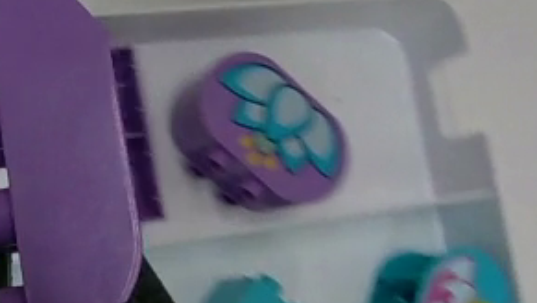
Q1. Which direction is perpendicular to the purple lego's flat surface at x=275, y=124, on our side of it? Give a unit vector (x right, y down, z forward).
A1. [0.43, -0.18, -0.89]

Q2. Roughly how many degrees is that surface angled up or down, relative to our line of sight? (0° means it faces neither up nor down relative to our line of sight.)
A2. 14° up.

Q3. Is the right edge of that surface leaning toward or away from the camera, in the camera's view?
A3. Away.

